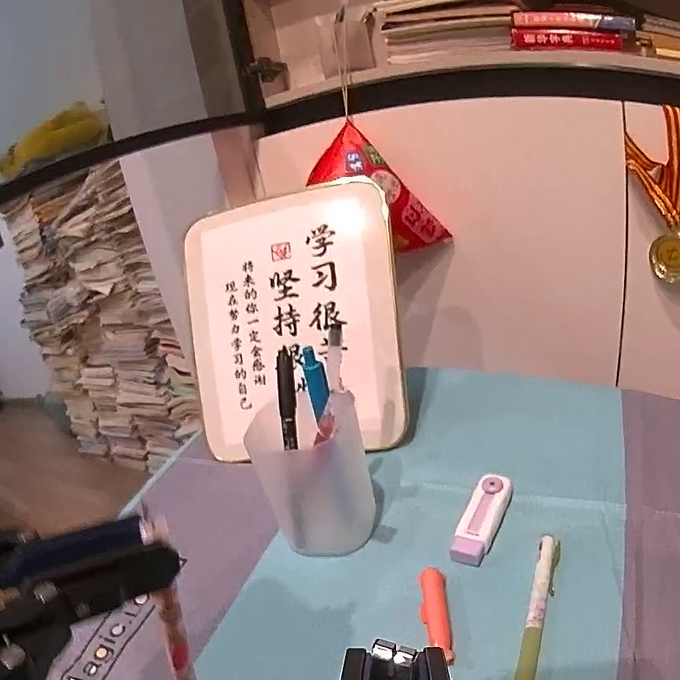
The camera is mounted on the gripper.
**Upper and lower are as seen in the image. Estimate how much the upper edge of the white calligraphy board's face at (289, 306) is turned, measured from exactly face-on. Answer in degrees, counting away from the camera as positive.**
5

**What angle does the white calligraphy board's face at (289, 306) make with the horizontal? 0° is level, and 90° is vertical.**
65 degrees

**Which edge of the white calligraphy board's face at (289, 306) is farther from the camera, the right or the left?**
the left edge

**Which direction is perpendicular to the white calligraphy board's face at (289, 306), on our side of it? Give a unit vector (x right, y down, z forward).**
x=-0.25, y=-0.02, z=-0.97

